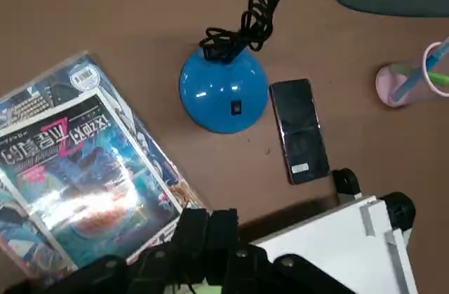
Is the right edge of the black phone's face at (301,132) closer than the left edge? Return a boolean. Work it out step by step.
Normal (right, down, forward): [0.27, -0.07, -0.96]
Result: False
